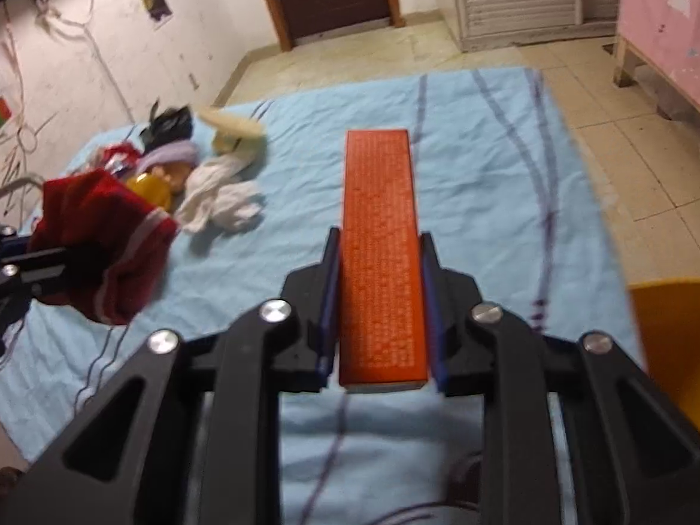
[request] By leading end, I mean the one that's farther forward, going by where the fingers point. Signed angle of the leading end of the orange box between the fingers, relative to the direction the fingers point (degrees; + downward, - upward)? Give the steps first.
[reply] Ends: upper (380, 130); lower (383, 391)
Axis, lower to upper (right, down, forward): (0.04, -0.93, 0.36)
Fingers: (0.07, -0.52, 0.85)
Result: -37
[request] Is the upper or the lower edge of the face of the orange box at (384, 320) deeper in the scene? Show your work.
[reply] Normal (right, down, forward): (-0.06, -0.33, -0.94)
Result: Upper.
